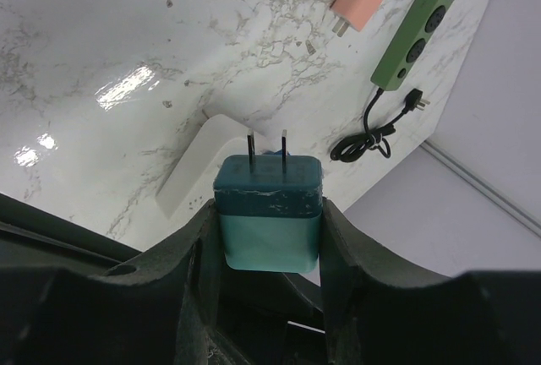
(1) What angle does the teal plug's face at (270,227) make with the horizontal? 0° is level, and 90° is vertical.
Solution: 49 deg
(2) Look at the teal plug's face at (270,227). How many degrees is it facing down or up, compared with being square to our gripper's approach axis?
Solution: 20 deg up
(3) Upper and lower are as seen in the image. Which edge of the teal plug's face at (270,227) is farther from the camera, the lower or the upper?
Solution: The lower edge
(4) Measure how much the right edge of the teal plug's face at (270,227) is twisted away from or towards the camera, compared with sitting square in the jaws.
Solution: 6 deg towards the camera
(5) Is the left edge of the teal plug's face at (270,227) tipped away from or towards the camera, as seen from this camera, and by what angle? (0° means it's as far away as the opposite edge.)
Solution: 9 deg away from the camera
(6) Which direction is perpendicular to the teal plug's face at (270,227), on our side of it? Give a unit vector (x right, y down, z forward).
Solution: [-0.12, 0.55, -0.82]
